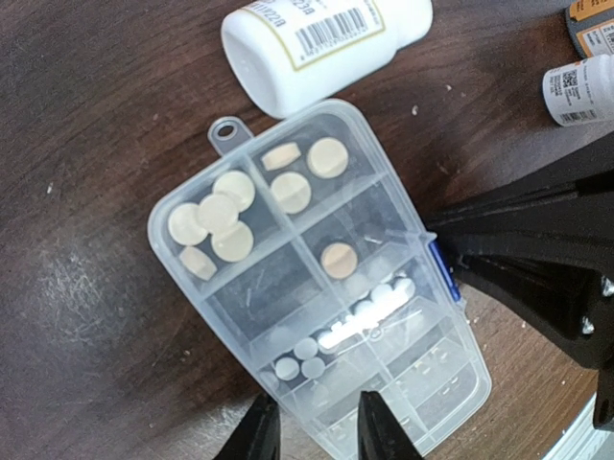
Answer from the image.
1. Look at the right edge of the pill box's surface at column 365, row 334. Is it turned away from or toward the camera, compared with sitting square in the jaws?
away
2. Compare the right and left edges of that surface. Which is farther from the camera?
right
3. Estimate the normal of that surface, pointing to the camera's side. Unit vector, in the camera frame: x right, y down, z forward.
[0.20, 0.01, -0.98]
